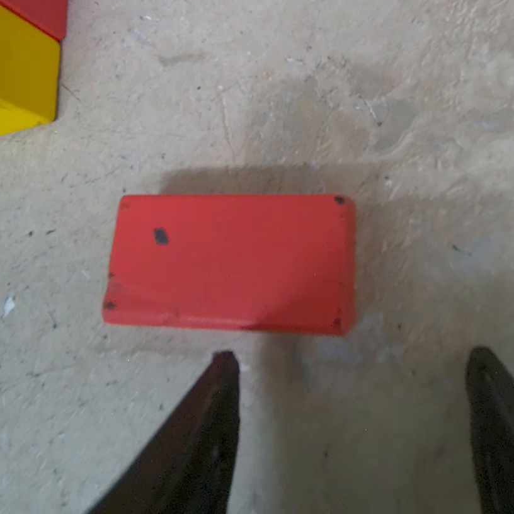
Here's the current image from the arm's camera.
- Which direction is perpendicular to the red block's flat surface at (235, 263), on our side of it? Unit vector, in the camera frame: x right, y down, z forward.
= [-0.38, -0.04, -0.92]
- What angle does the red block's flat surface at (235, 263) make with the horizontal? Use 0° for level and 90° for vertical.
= 1°.
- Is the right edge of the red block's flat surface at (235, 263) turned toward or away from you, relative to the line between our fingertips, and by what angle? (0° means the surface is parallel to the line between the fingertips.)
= Toward by 11°.
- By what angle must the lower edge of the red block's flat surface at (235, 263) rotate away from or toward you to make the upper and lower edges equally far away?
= Turn it away from me by 2°.
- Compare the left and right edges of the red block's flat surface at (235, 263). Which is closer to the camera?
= Right.
